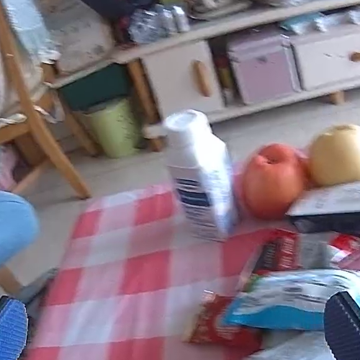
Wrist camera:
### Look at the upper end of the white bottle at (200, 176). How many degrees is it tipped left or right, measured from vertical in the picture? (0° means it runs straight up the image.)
Left by 17 degrees.

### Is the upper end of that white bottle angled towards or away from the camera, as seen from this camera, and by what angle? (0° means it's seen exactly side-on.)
Towards the camera by 28 degrees.

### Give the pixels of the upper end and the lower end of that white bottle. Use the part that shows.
(180, 111) and (219, 241)

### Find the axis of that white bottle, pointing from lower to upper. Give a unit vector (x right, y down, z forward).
[-0.28, -0.85, -0.45]

